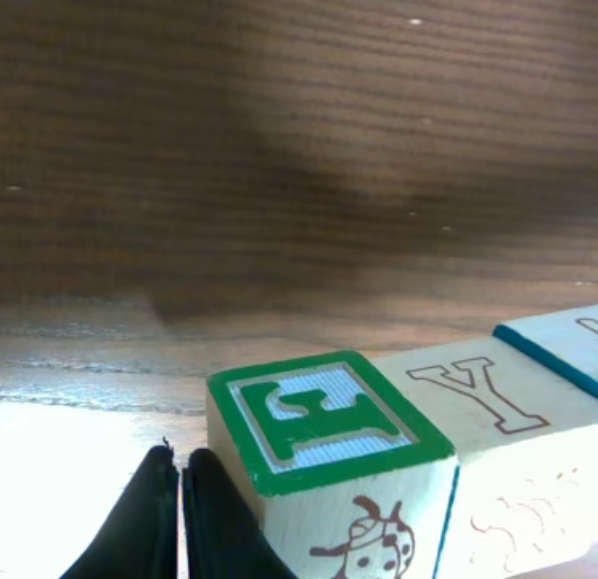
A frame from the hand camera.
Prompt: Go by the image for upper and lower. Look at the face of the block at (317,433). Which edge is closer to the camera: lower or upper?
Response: The lower edge.

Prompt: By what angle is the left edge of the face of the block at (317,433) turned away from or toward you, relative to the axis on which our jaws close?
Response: Away from me by 3°.

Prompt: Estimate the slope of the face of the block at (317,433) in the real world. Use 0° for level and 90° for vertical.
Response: 75°.

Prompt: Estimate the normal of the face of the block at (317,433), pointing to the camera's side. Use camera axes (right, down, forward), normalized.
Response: x=0.05, y=-0.90, z=-0.44

